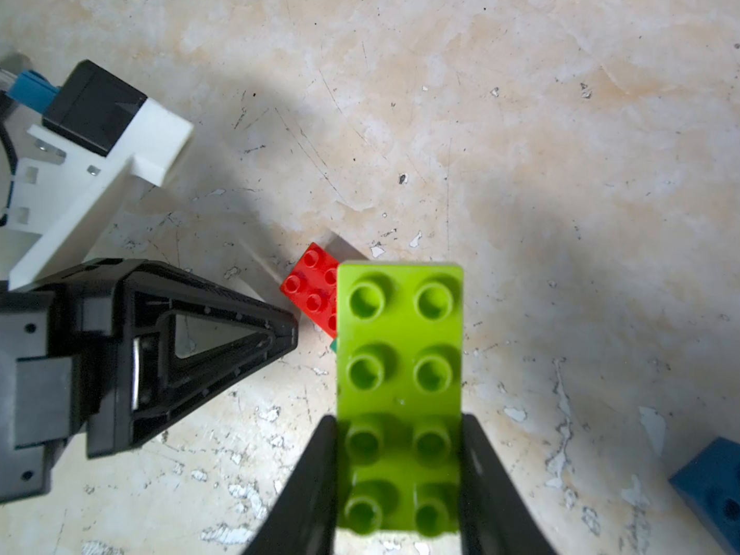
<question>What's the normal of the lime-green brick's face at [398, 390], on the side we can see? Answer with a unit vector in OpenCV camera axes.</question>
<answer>[-0.07, 0.06, -1.00]</answer>
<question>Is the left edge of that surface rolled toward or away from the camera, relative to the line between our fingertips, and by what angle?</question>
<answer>1 degree away from the camera</answer>
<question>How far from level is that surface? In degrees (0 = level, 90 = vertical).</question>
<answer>15 degrees</answer>
